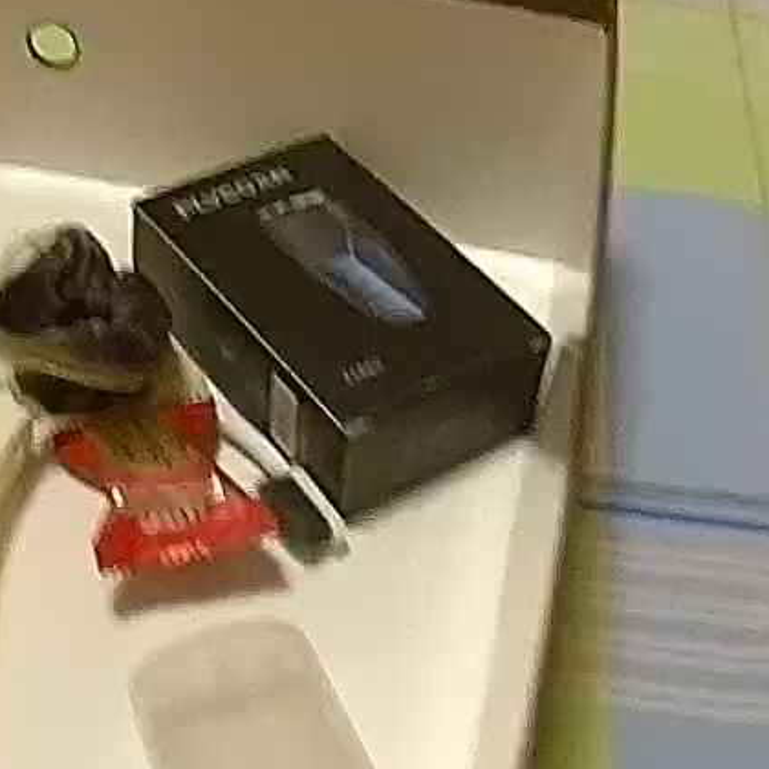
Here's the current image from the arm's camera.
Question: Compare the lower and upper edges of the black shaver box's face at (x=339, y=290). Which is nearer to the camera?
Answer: lower

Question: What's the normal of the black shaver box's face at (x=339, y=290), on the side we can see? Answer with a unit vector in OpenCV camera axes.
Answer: (0.08, -0.70, -0.71)

